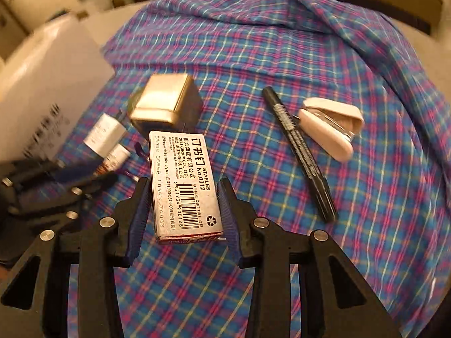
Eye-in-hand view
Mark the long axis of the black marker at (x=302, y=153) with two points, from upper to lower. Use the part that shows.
(x=264, y=87) and (x=332, y=221)
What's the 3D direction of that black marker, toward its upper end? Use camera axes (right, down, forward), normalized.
x=-0.30, y=-0.88, z=0.37
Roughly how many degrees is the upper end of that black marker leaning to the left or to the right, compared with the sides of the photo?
left by 27°
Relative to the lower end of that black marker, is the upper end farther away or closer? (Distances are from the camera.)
farther away
